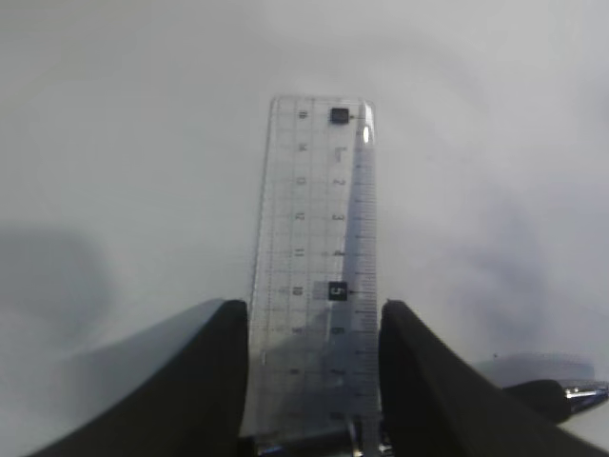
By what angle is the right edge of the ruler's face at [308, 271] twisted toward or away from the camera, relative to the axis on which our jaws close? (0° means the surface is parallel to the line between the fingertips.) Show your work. Normal (right, down, forward): [0.09, -0.14, -0.99]
Line between the fingertips: [1.00, 0.01, 0.00]
Result: away from the camera by 5°
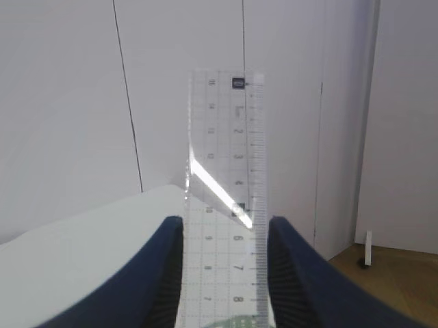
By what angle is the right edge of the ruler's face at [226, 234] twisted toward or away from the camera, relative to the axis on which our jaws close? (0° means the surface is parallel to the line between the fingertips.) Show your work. Normal (right, down, forward): [0.05, -0.25, -0.97]
Line between the fingertips: [1.00, 0.01, 0.00]
Result: away from the camera by 3°
